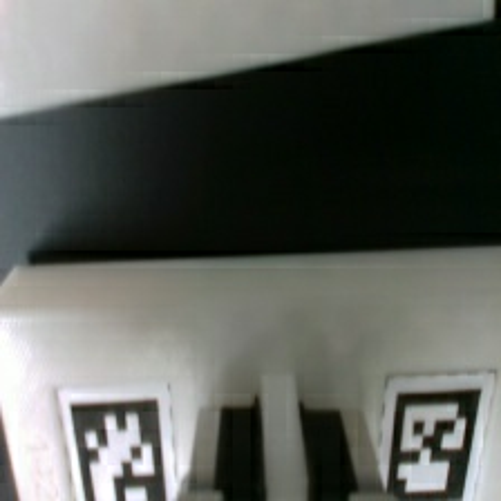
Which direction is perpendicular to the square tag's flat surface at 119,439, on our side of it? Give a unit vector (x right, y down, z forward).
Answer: [0.03, 0.34, -0.94]
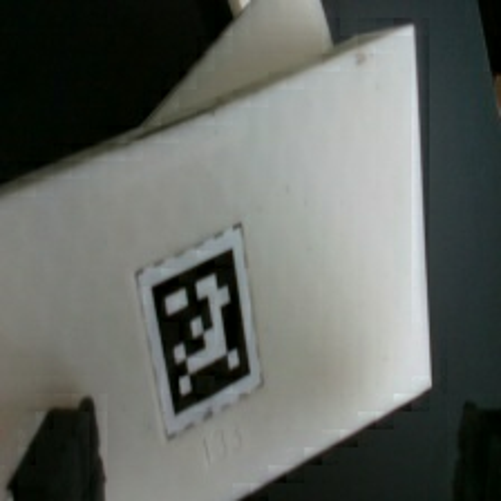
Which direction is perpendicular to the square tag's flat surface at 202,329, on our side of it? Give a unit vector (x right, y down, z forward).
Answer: [0.18, 0.21, -0.96]
